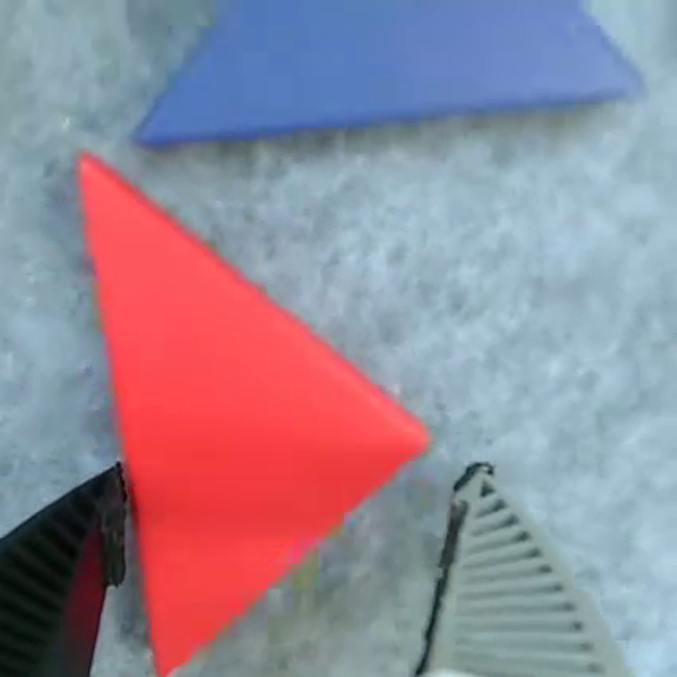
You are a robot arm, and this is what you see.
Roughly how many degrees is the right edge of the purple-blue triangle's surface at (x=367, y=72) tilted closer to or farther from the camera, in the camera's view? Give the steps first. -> Normal (right, down, forward): (0.20, 0.40, -0.89)
Result: 13° farther.
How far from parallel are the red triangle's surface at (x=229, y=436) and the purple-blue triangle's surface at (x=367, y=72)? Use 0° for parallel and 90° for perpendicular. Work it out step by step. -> Normal (right, down, forward): (0.11, 0.31, -0.94)
Other normal: (0.20, 0.40, -0.89)
Result: 8°.
